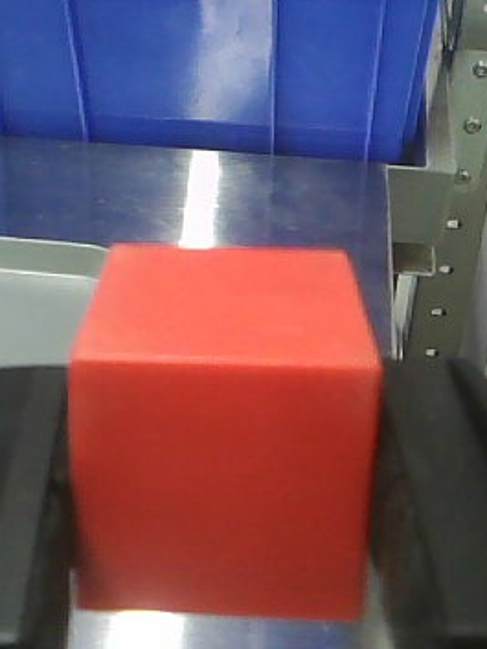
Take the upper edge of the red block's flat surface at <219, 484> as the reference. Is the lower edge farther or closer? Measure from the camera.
farther
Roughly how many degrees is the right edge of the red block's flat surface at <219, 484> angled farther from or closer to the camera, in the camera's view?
2° farther from the camera
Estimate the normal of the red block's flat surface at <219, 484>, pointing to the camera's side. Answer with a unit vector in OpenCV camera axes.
x=0.06, y=0.48, z=-0.87
